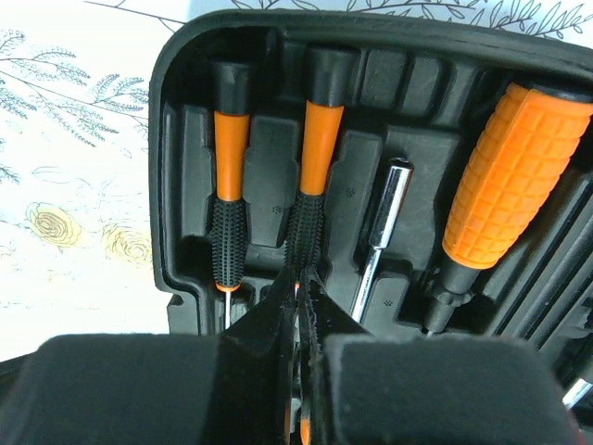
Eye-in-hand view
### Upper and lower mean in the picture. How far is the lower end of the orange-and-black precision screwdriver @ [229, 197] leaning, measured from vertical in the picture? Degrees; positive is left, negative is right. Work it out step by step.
Ends: lower [226, 327]; upper [232, 62]
Result: 1

